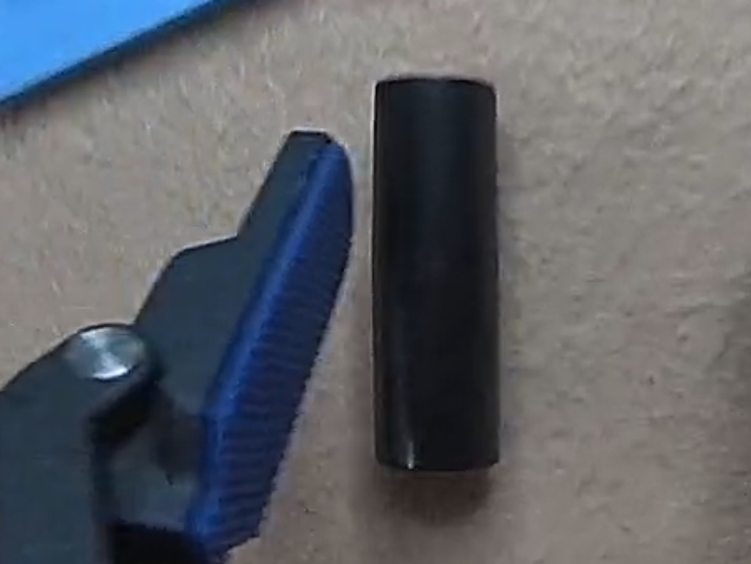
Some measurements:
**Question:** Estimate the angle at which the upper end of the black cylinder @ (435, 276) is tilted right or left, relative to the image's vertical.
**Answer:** 2° left

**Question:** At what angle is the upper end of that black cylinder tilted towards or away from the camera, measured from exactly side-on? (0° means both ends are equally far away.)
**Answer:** 1° towards

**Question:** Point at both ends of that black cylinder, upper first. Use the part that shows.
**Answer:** (430, 77) and (443, 473)

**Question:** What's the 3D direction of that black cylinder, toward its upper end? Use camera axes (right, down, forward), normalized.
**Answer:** x=-0.01, y=-1.00, z=-0.03

